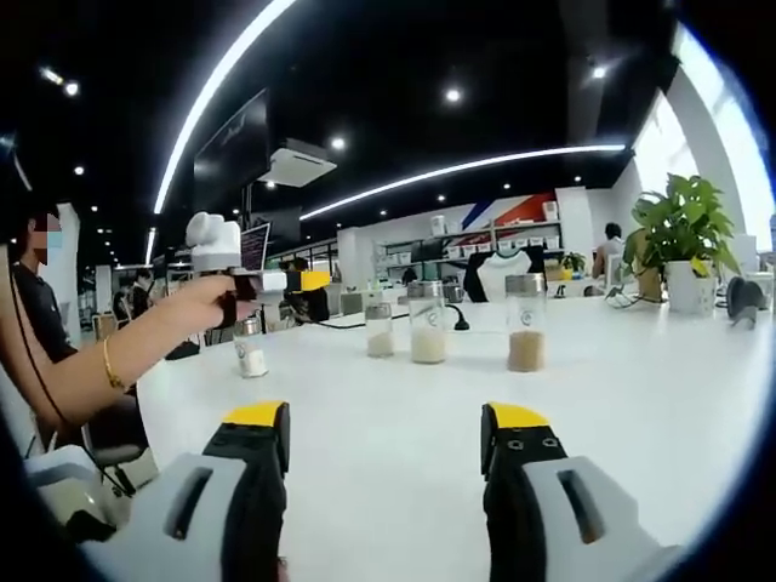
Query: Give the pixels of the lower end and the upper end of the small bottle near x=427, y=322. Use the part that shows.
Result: x=429, y=363 and x=425, y=281
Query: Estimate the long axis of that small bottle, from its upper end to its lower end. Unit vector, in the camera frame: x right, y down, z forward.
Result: (0.07, 1.00, 0.04)
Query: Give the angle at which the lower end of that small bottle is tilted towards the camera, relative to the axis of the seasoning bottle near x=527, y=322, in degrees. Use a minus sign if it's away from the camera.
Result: 0
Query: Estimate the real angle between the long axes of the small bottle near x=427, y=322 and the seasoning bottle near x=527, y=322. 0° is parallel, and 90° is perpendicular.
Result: 1 degree
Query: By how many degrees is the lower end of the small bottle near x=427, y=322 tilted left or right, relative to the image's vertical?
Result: 3 degrees right
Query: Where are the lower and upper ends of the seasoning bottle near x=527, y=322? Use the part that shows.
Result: x=524, y=371 and x=525, y=274
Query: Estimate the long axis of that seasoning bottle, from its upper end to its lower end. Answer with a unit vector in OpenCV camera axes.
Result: (0.06, 1.00, 0.03)
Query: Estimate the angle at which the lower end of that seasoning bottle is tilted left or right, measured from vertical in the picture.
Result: 1 degree left
